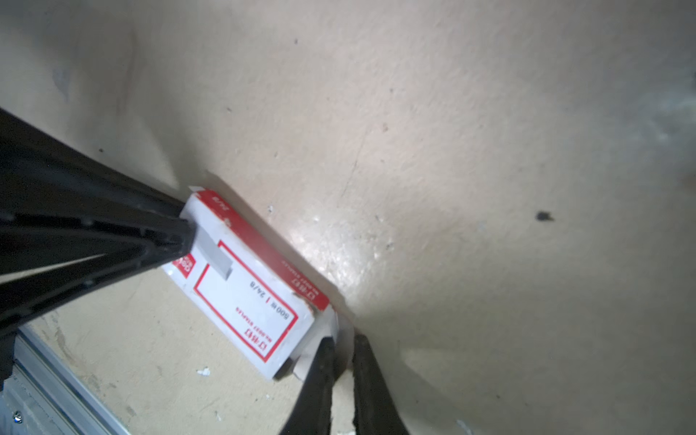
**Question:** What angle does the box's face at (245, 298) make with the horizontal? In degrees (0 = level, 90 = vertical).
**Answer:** 3 degrees

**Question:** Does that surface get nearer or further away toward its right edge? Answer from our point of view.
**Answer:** nearer

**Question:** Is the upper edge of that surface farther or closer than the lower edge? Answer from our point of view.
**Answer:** closer

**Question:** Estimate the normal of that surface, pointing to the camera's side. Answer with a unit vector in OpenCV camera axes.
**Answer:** (-0.29, 0.10, -0.95)

